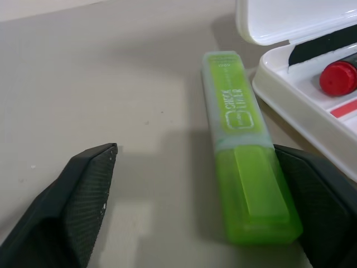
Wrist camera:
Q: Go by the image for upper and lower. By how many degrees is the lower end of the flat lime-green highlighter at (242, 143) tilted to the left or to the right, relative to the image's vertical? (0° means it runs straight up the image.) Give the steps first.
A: Ends: lower (269, 245); upper (216, 50)
Result: Right by 15 degrees
